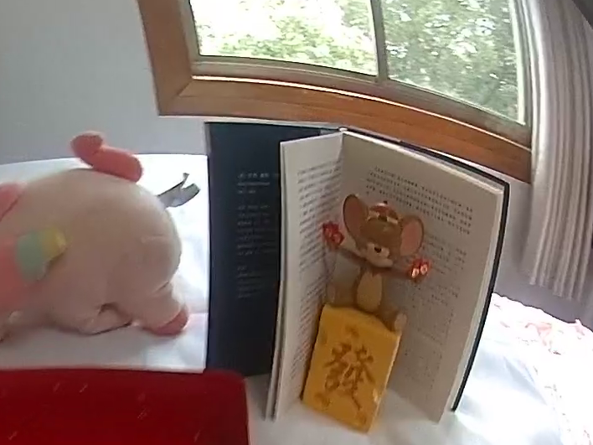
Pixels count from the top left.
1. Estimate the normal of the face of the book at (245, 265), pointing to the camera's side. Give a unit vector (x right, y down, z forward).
(0.58, 0.30, -0.76)
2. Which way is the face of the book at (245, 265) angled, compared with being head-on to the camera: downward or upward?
down
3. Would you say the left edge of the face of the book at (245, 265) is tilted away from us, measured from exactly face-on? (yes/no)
no
